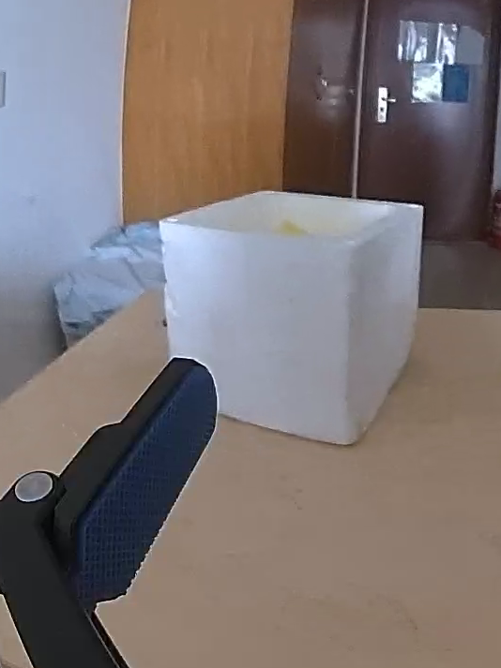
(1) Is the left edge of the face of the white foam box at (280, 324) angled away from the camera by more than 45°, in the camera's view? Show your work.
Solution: Normal (right, down, forward): [-0.53, 0.33, -0.78]
Result: no
